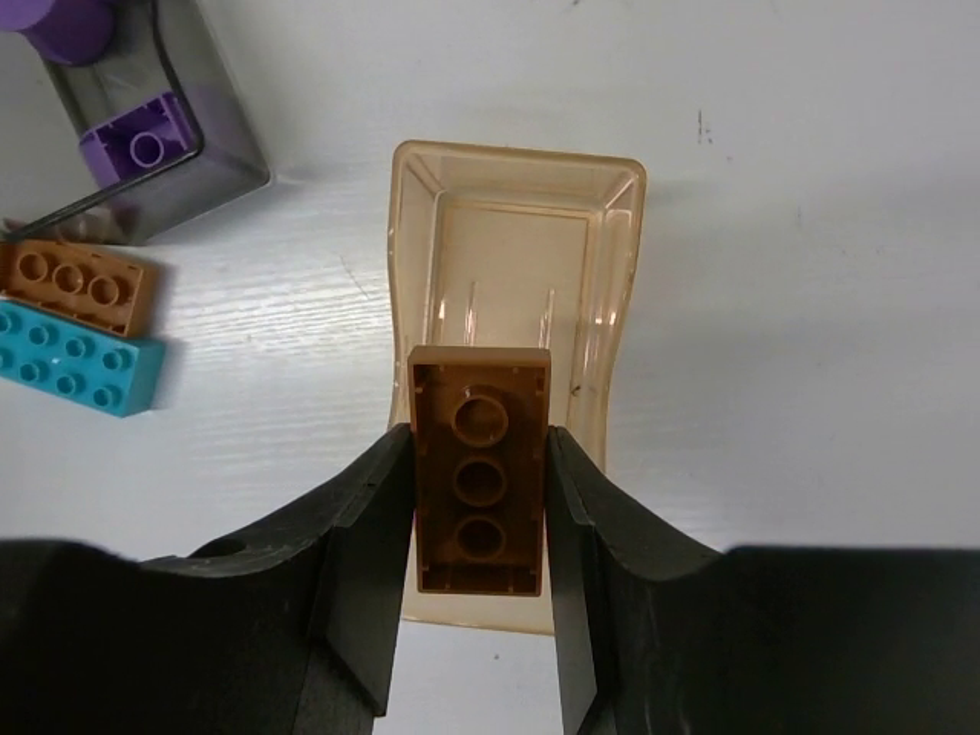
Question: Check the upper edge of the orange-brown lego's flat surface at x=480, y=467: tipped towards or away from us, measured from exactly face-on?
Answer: towards us

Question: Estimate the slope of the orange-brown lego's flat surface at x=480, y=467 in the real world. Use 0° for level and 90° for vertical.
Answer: 7°

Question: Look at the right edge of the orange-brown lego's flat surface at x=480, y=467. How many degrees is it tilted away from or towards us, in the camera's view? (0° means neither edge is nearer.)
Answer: towards us by 4°

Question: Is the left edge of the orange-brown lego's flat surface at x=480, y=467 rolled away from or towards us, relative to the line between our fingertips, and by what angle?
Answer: away from us by 1°

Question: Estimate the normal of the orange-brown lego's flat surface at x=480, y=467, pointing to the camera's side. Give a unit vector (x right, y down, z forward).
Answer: (-0.06, 0.23, -0.97)

